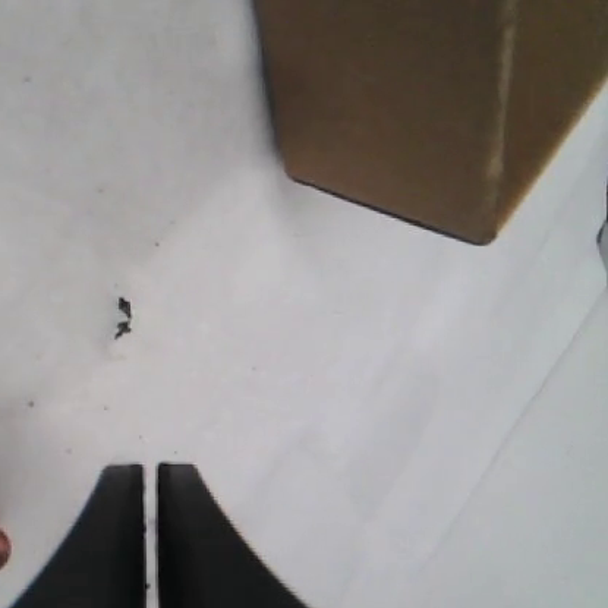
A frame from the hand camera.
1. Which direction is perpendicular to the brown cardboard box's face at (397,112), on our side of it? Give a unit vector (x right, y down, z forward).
[-0.53, 0.72, -0.45]
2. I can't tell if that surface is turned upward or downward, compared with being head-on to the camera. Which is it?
Down
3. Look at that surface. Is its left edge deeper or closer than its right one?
Deeper
